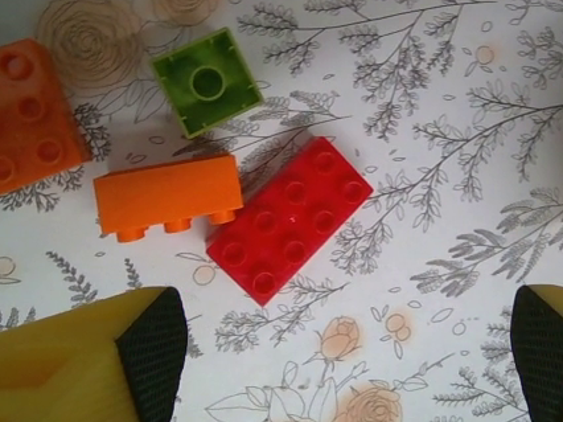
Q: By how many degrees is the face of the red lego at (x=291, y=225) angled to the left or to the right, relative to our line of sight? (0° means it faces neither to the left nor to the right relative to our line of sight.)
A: to the right by 10 degrees
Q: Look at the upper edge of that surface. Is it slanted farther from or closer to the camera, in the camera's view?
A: closer to the camera
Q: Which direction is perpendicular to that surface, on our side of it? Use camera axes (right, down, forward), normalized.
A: (0.15, 0.13, -0.98)
